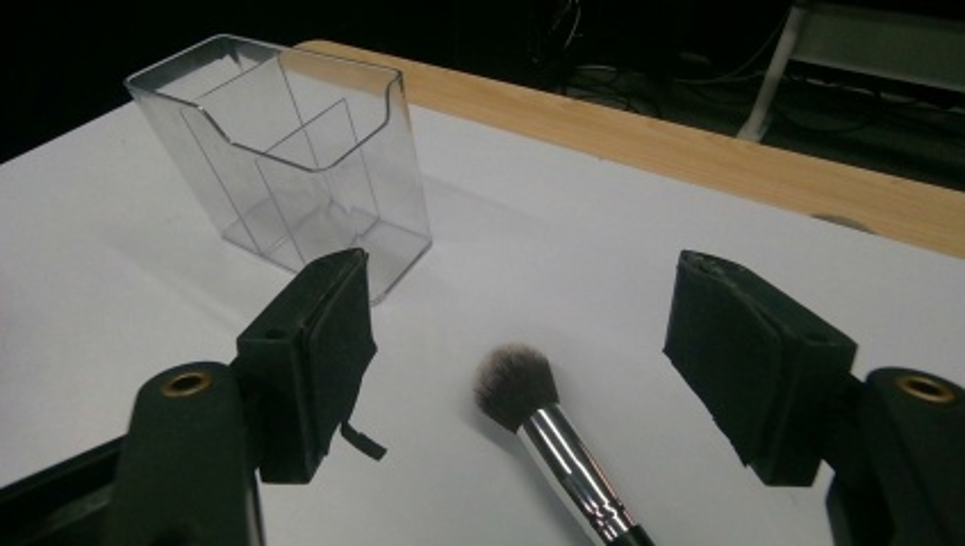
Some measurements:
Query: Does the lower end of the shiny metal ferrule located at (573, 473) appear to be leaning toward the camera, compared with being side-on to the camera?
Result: yes
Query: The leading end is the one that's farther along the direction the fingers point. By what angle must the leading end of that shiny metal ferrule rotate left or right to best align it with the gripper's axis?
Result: turn it 34° right
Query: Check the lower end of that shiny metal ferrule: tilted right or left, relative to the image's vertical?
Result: right
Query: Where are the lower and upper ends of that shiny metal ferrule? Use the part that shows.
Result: (618, 538) and (533, 414)
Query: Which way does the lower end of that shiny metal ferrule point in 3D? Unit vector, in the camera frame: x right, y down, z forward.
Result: (0.50, 0.65, -0.57)
